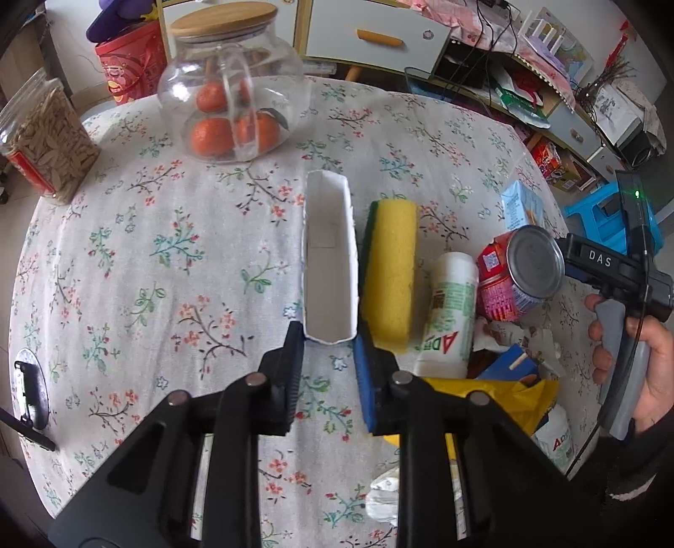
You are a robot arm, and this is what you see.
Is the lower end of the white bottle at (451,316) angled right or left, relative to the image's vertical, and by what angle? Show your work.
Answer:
Ends: lower (439,379); upper (457,252)
Result: 8 degrees left
